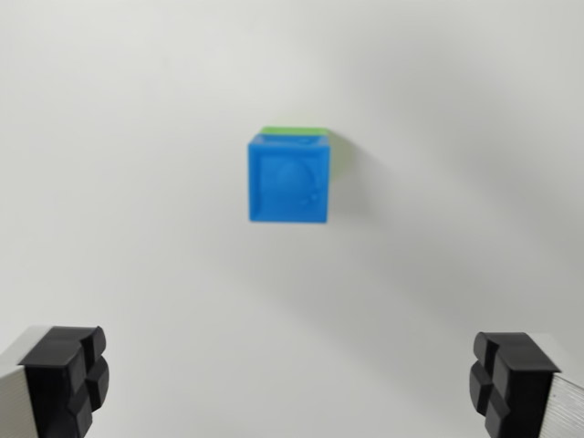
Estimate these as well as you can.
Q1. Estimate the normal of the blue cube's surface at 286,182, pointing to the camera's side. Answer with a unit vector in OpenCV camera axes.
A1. x=-0.01, y=0.25, z=-0.97

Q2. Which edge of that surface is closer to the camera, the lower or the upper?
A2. upper

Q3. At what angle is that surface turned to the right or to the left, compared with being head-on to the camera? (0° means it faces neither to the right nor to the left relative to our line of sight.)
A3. 1° left

